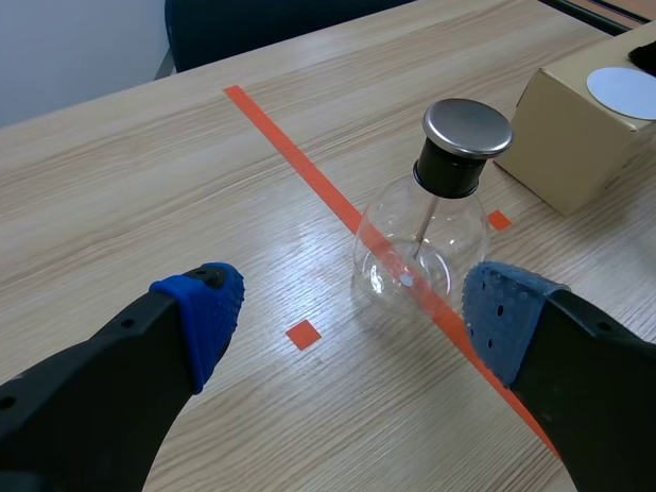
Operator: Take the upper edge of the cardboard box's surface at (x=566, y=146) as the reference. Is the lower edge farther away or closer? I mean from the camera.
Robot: farther away
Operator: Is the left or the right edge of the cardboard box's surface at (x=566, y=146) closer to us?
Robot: the right edge
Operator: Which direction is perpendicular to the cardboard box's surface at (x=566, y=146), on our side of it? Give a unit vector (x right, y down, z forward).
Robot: [-0.82, 0.42, -0.38]
